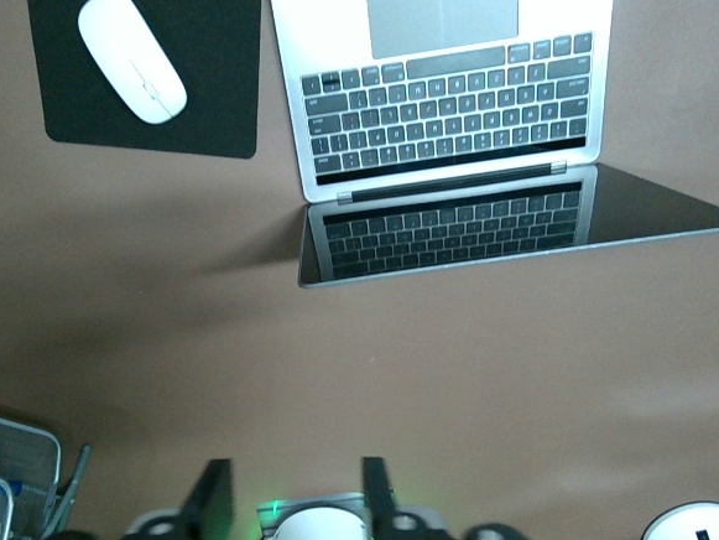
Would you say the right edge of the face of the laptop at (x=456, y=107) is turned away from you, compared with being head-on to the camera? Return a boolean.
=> true
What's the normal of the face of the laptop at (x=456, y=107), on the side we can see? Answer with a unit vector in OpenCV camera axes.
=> x=0.09, y=0.35, z=-0.93
